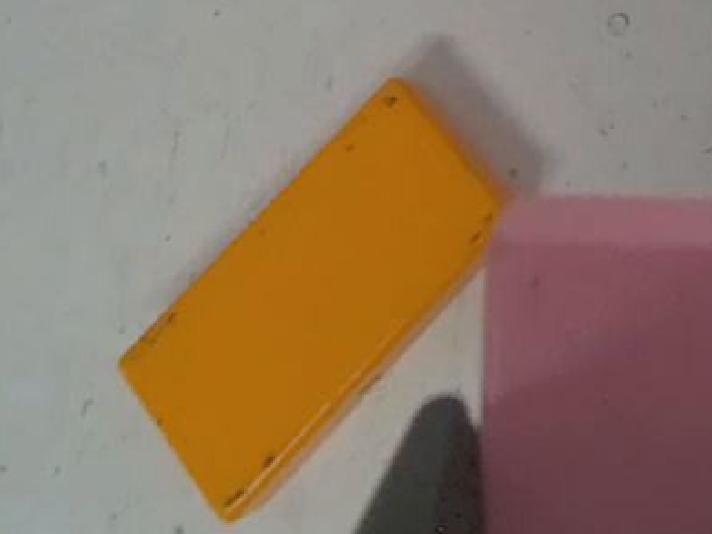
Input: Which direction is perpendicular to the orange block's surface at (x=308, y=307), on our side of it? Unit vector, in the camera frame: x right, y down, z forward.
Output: x=-0.33, y=0.03, z=-0.94
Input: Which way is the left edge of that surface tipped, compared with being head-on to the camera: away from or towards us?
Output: Away
